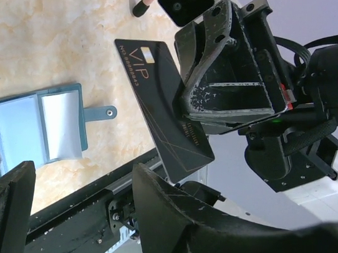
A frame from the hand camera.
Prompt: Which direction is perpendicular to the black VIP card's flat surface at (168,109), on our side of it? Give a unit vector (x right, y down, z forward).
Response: x=0.73, y=-0.34, z=-0.59

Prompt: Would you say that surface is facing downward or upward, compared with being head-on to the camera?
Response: up

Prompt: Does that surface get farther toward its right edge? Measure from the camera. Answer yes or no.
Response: yes

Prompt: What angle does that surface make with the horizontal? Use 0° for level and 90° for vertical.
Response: 29°

